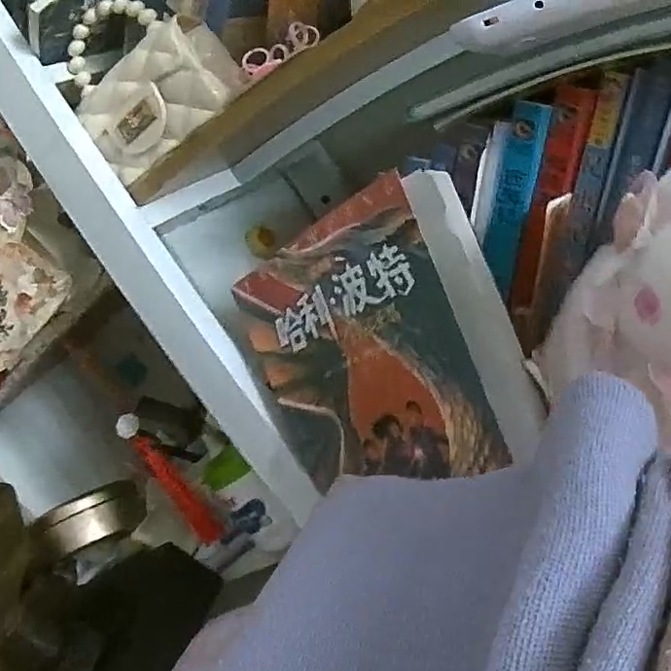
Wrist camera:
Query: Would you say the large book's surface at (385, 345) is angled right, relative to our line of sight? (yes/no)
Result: no
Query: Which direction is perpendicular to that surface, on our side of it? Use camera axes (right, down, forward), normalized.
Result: [-0.69, 0.24, -0.69]
